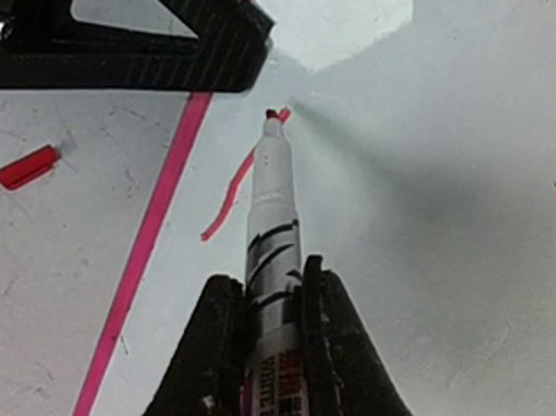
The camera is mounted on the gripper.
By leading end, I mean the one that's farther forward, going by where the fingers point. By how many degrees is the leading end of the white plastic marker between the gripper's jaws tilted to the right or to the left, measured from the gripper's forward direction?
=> 1° left
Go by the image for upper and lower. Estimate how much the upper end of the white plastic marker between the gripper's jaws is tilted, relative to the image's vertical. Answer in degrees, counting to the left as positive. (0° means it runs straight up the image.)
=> 1
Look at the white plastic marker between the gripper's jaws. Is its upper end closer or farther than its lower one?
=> farther
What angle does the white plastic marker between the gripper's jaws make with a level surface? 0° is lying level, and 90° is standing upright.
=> 24°
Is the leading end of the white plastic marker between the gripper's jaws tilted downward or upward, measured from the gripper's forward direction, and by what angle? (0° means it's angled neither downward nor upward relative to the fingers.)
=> 7° down
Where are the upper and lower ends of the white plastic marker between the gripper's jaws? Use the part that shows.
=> (269,111) and (277,415)
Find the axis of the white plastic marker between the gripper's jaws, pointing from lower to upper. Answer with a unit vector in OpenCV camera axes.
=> x=-0.02, y=-0.64, z=0.77
